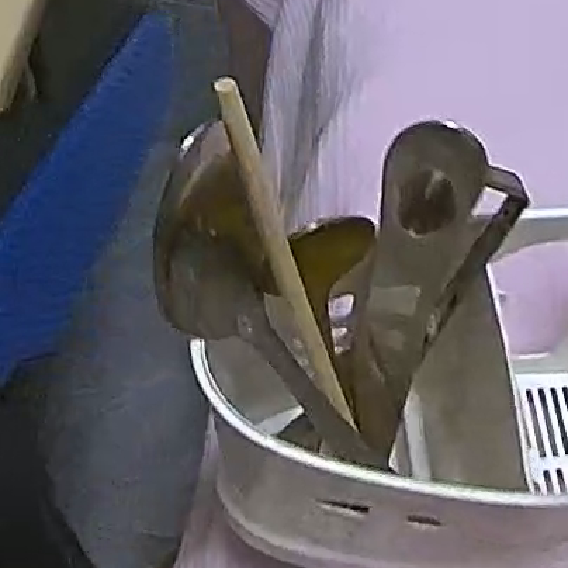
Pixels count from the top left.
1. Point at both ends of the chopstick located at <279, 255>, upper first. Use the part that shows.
<224, 77> and <346, 427>
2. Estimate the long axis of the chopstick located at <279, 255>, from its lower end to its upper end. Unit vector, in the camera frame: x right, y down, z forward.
(-0.20, -0.63, -0.75)
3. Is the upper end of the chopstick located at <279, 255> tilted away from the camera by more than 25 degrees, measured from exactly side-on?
no
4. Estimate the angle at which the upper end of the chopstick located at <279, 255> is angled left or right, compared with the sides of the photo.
left by 19 degrees
